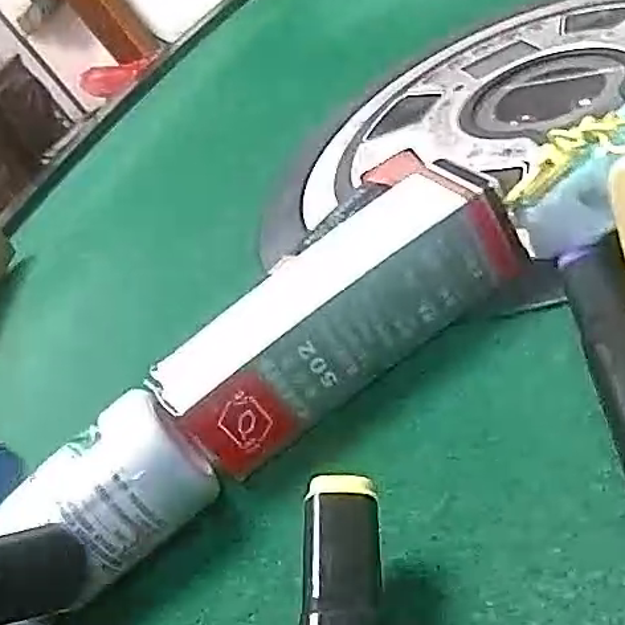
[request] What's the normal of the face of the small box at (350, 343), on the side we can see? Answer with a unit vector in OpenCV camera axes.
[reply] x=0.31, y=0.34, z=-0.89
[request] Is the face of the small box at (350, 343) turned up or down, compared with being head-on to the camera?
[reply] down
